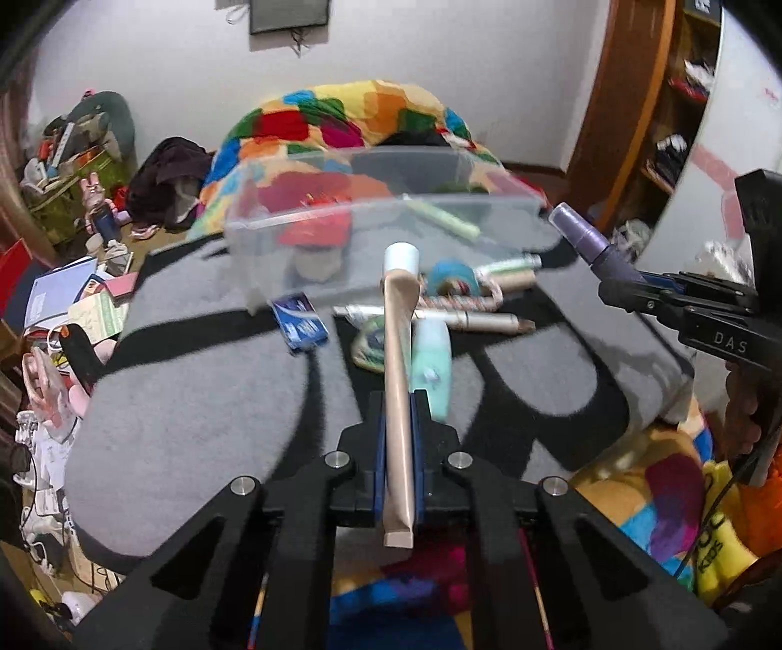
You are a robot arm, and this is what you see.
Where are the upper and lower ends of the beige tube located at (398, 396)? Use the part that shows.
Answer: (401, 242) and (396, 547)
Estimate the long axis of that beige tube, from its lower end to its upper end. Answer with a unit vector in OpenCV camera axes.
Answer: [0.03, -0.70, 0.72]
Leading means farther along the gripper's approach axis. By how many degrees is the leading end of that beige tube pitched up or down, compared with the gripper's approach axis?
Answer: 28 deg up.
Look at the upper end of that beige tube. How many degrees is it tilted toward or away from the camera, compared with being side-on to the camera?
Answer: 43 deg away.
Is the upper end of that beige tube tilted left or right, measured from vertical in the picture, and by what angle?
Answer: 1 deg right.
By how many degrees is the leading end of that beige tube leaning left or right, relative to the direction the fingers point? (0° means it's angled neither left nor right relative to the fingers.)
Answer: 1 deg right.
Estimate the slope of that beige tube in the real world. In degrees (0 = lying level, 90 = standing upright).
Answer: 2 deg.
